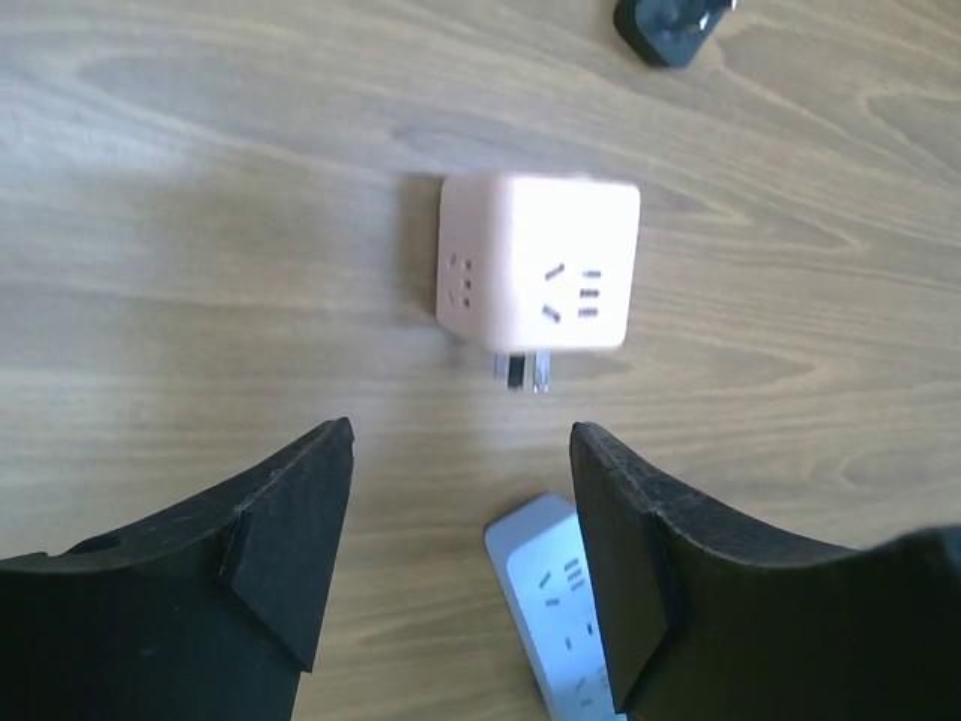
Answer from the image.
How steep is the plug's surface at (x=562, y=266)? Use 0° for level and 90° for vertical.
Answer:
1°
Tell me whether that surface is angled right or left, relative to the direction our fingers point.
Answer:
right
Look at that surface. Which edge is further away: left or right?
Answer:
the right edge
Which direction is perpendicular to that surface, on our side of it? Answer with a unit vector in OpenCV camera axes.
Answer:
[0.38, 0.24, -0.89]
